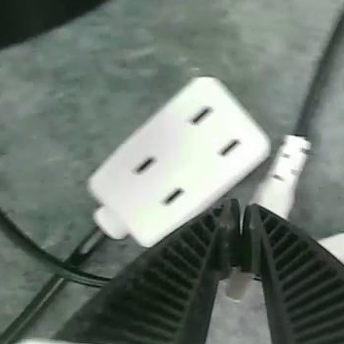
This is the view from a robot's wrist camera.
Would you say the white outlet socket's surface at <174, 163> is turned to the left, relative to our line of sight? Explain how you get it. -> Normal (right, down, forward): x=-0.26, y=0.09, z=-0.96
Result: yes
